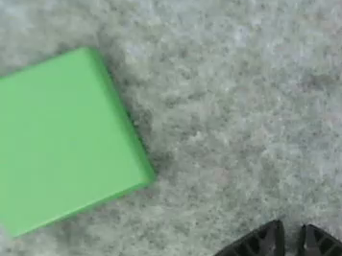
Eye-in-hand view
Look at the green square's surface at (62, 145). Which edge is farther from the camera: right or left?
Left.
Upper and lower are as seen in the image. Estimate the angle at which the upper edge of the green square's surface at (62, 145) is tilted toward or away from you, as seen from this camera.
3 degrees toward.
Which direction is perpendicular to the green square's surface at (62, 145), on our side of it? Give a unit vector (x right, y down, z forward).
x=-0.20, y=0.00, z=-0.98
